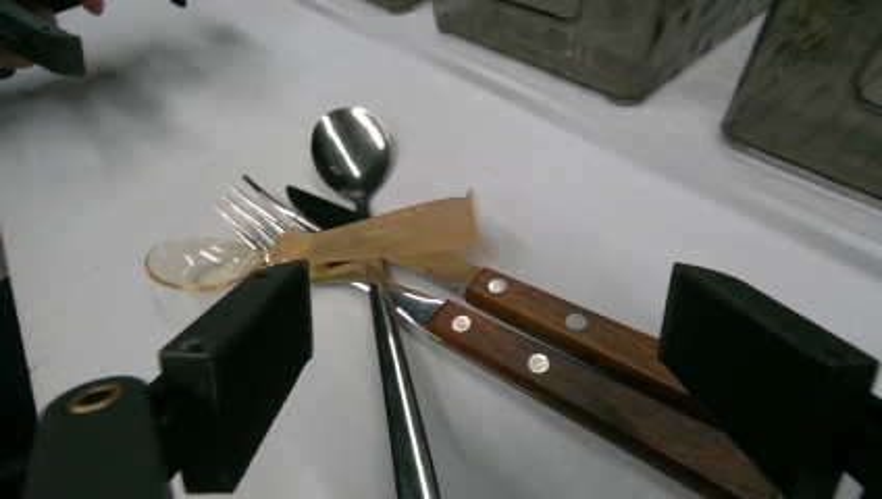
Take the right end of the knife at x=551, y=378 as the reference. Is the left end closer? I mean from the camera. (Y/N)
N
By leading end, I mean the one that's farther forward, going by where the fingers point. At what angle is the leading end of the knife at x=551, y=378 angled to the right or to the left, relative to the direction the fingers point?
56 degrees to the left
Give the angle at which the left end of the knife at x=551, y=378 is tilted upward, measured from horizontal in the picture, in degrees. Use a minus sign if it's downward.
28
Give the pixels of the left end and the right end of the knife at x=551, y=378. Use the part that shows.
x=385, y=290 and x=772, y=495
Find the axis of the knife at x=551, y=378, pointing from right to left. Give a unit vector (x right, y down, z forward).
[-0.81, -0.36, 0.46]
